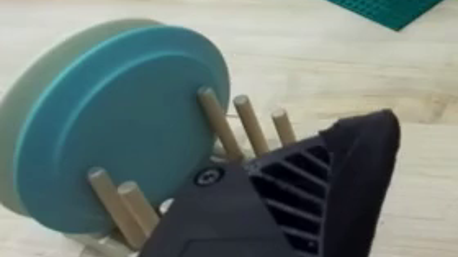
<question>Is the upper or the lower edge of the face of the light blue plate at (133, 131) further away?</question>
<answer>Lower.</answer>
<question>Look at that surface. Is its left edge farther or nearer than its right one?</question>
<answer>Nearer.</answer>
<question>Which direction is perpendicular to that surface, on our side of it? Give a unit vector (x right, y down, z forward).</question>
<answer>x=0.68, y=0.40, z=-0.61</answer>
